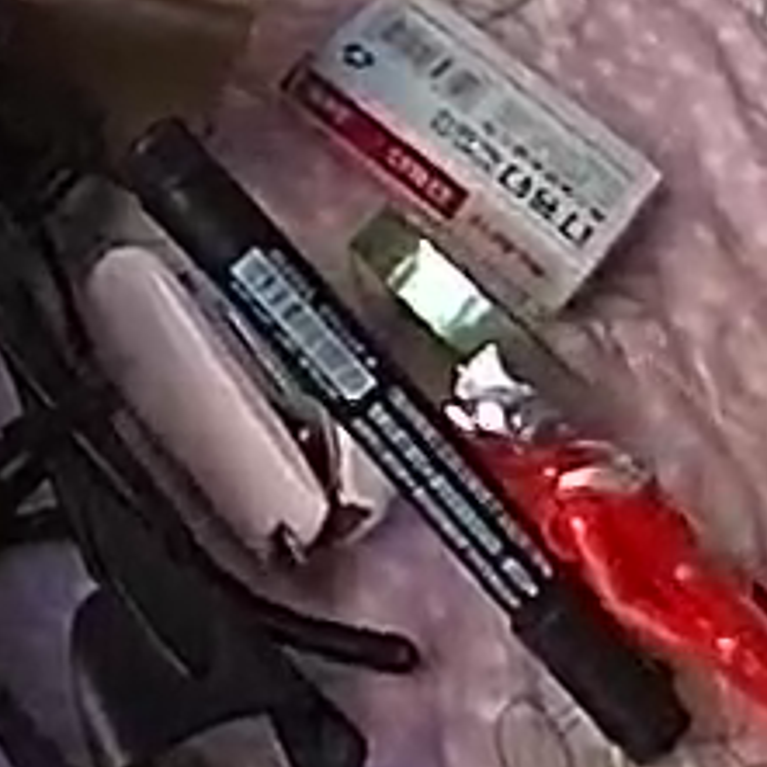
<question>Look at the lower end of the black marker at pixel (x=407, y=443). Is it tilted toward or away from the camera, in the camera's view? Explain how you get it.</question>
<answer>Ends: lower (x=668, y=757); upper (x=137, y=136)
Axis, upper to lower (right, down, forward): x=0.64, y=0.74, z=0.21
Result: Away.</answer>
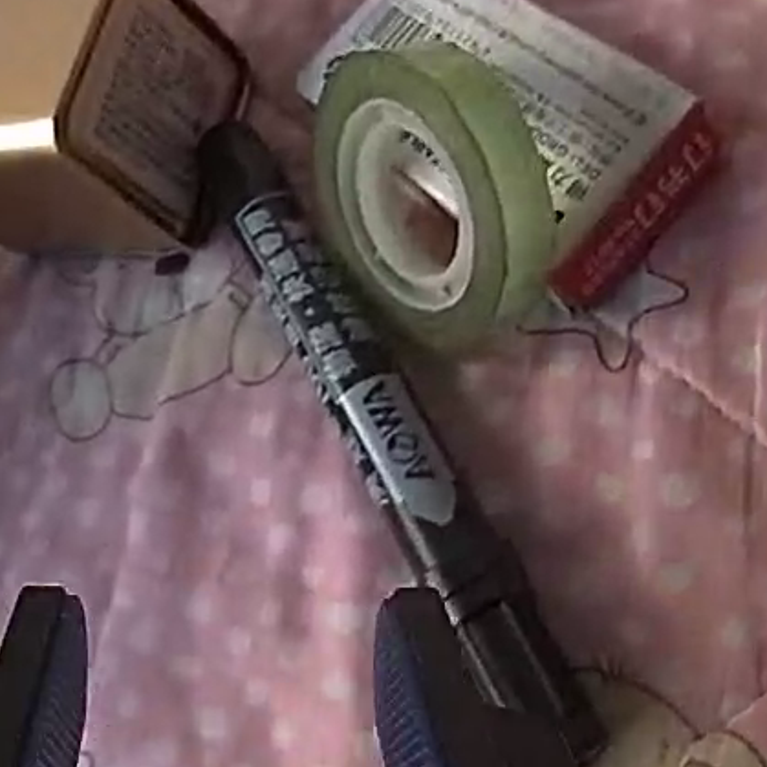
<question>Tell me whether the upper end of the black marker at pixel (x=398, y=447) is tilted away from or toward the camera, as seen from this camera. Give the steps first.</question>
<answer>Ends: upper (x=210, y=131); lower (x=578, y=764)
Axis, lower to upper (right, down, forward): x=-0.44, y=-0.73, z=0.53
Result: Away.</answer>
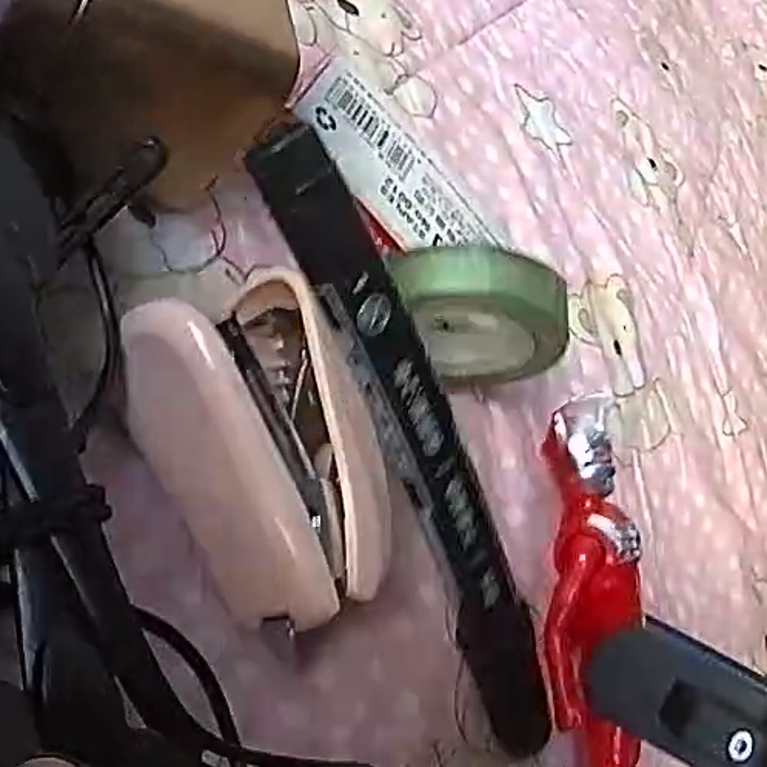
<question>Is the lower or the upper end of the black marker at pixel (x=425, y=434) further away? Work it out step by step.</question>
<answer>Ends: upper (x=272, y=128); lower (x=532, y=756)
Axis, lower to upper (right, down, forward): x=-0.43, y=-0.89, z=-0.14
Result: Lower.</answer>
